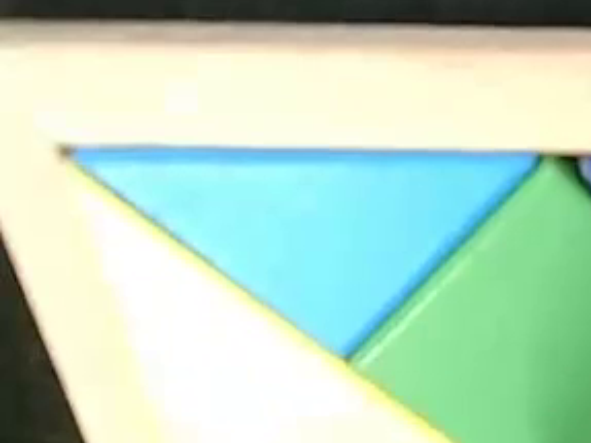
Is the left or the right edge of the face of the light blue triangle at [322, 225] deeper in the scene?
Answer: left
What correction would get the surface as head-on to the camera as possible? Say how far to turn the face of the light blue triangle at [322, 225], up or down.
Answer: turn it up by 25 degrees
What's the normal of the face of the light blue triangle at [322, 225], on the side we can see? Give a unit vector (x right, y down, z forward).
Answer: (-0.34, 0.40, -0.85)
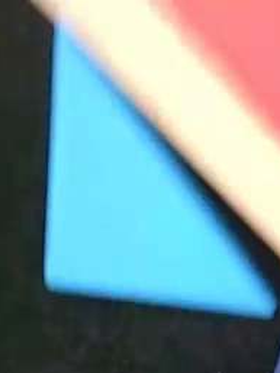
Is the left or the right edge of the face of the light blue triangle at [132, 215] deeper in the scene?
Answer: left
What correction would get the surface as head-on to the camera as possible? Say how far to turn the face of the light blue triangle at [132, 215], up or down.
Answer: turn it up by 13 degrees
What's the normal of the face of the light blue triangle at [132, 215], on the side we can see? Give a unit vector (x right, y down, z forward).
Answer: (-0.24, 0.18, -0.95)
